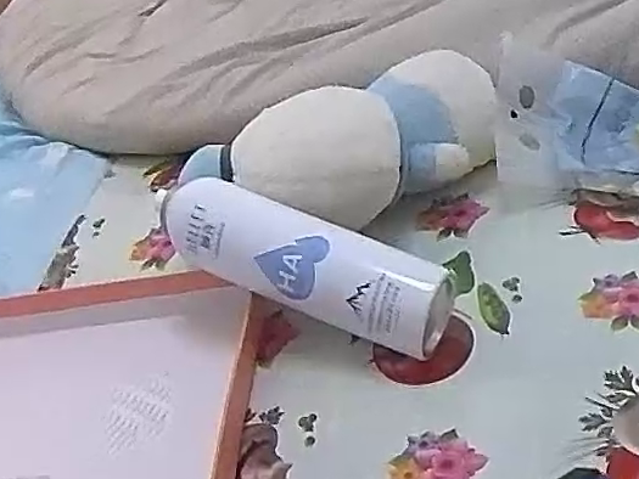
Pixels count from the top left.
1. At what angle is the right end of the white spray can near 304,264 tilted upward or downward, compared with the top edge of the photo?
Down by 23 deg
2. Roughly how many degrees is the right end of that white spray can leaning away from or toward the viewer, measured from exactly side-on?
Toward by 25 deg
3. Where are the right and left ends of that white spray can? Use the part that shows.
448,322 and 164,203
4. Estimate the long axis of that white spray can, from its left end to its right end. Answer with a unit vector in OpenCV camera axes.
x=0.85, y=0.32, z=-0.41
